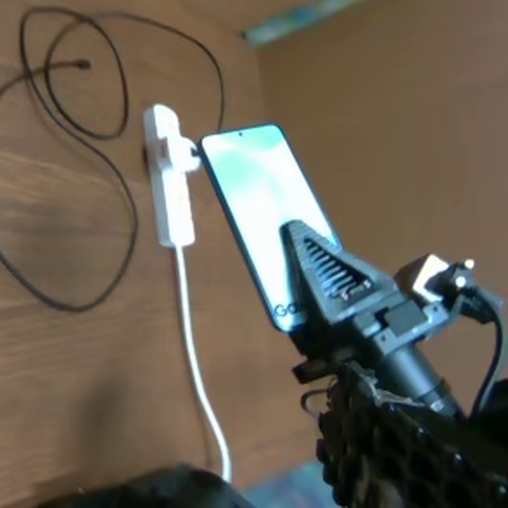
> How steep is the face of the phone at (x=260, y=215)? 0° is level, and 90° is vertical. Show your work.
Normal (right, down, forward): [0.43, -0.34, -0.83]
Up: [0.87, -0.16, -0.46]
Result: 35°
